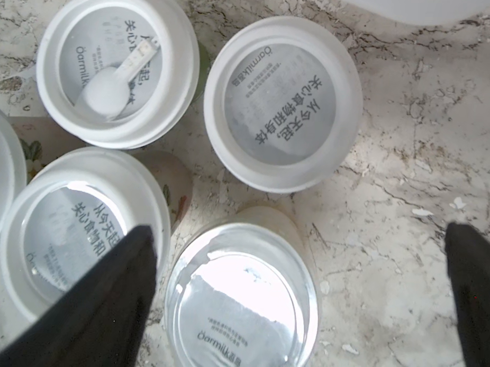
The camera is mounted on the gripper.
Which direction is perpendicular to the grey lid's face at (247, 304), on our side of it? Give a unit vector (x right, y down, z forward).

x=-0.18, y=0.25, z=-0.95

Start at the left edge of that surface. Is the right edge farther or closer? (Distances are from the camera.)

Closer.

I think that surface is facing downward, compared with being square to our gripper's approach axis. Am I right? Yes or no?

No.

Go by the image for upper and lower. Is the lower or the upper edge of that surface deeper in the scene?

The lower edge.

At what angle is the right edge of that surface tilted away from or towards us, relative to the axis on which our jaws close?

3° towards us.

